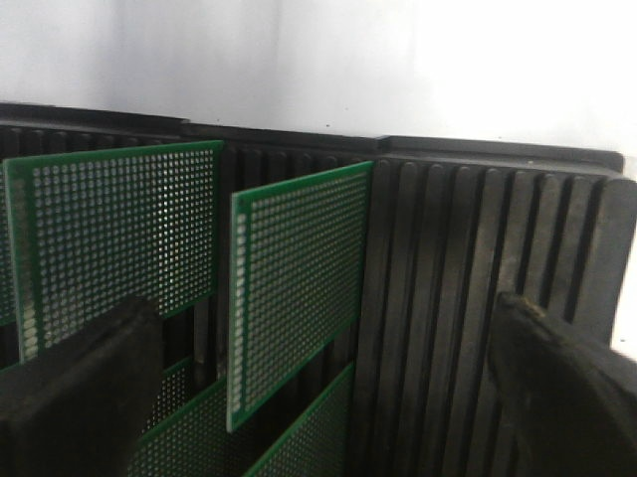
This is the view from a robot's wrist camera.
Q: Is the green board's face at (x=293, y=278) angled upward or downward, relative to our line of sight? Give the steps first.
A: Normal (right, down, forward): (0.89, 0.16, -0.43)
Result: down
